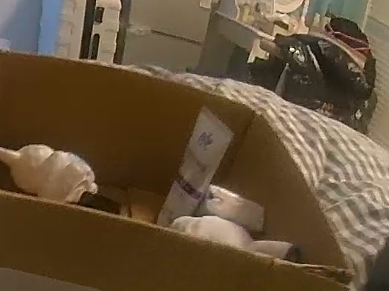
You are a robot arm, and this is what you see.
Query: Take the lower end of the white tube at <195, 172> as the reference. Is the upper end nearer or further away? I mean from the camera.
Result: nearer
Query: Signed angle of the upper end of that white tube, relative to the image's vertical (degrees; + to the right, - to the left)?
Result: 25
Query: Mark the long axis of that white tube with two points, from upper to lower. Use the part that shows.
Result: <221, 116> and <168, 228>
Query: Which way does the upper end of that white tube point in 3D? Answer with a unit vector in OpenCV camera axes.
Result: (0.42, -0.85, -0.33)
